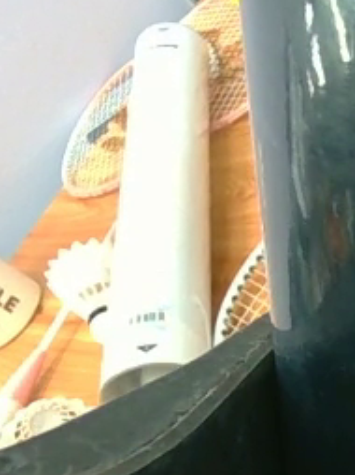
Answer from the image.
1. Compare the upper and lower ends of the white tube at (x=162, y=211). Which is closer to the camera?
the lower end
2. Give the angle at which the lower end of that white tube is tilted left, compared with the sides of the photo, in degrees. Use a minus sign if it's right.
2
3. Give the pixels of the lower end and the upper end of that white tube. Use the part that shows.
(x=155, y=400) and (x=170, y=23)
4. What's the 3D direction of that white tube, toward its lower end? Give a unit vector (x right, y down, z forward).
(-0.01, 0.68, -0.73)
